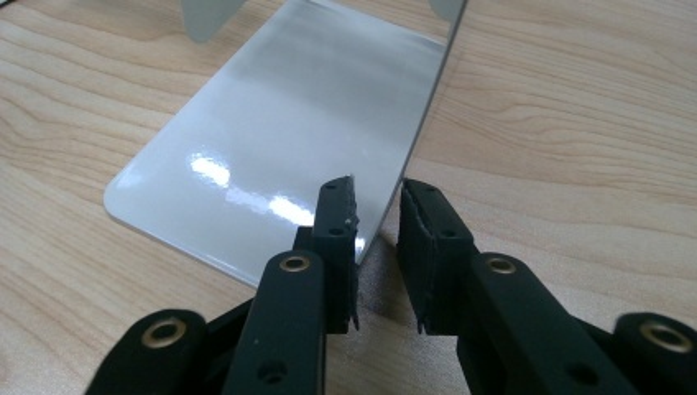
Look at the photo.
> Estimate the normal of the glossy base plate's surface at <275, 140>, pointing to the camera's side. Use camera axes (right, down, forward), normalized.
(0.06, -0.51, -0.86)
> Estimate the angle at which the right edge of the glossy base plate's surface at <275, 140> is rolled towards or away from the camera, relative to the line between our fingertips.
3 degrees away.
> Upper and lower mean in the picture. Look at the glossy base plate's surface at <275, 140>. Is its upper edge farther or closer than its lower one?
Farther.
